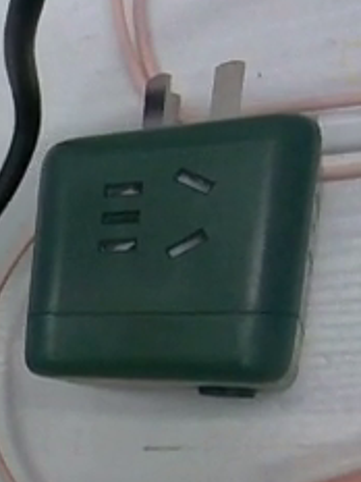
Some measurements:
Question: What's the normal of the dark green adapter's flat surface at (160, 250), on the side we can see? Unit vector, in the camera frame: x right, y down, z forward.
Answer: (-0.17, -0.20, -0.96)

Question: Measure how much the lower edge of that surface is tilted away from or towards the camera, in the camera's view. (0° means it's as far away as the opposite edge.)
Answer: towards the camera by 11 deg

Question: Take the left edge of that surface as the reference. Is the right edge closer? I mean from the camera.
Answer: yes

